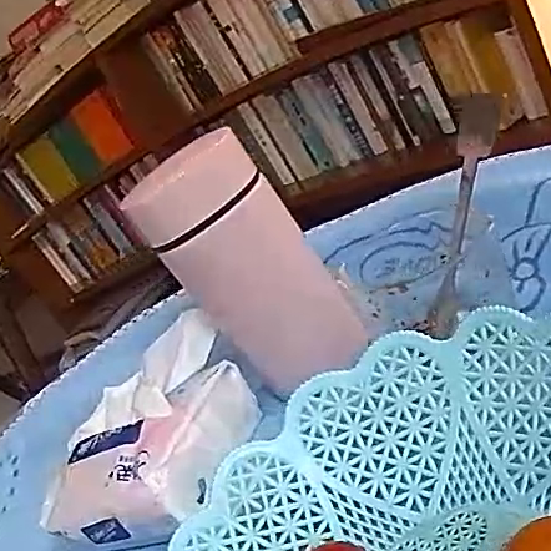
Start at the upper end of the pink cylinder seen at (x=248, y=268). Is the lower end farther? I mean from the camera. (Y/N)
Y

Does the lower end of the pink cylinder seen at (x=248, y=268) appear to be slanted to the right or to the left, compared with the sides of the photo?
to the right

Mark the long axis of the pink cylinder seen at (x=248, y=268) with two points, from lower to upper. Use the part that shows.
(x=330, y=380) and (x=168, y=158)

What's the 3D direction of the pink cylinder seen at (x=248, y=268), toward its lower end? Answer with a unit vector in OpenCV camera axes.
(0.53, 0.75, 0.39)

